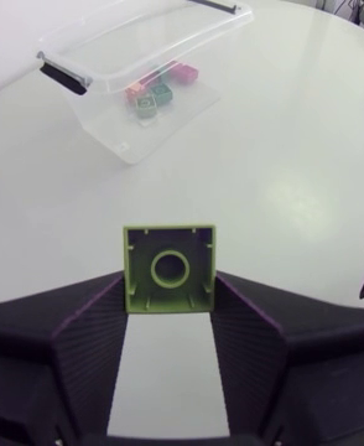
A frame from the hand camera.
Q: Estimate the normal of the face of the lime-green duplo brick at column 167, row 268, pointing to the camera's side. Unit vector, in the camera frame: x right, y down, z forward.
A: x=0.03, y=-0.05, z=-1.00
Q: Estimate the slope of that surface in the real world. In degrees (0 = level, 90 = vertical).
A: 22 deg.
